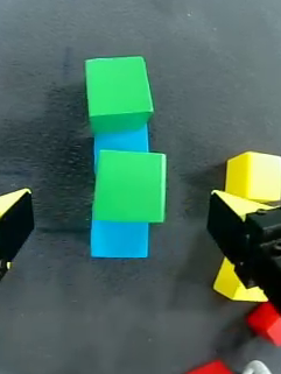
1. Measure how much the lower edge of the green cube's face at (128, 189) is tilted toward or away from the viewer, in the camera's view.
6 degrees toward
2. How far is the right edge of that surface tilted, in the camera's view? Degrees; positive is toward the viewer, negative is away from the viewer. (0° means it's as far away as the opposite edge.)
-5
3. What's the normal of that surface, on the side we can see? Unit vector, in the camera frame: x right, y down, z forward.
(0.13, -0.11, -0.98)
